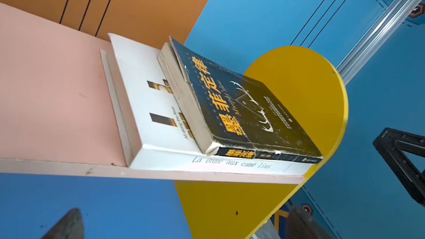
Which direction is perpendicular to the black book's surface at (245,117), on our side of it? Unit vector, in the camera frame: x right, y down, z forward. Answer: [0.58, -0.67, -0.46]
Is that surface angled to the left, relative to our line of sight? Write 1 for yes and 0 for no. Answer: 0
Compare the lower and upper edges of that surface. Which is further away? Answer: the upper edge
